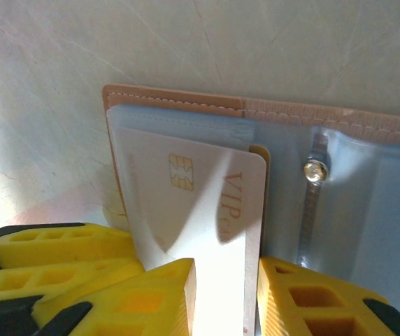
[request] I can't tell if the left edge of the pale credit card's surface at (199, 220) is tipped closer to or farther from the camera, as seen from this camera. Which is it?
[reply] Farther from the camera
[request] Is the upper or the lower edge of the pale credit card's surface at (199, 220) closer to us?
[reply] The upper edge
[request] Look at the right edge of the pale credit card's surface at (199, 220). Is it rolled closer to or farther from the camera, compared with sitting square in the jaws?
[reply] Closer to the camera
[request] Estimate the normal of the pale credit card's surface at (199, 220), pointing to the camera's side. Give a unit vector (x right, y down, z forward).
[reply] [-0.54, 0.37, -0.75]
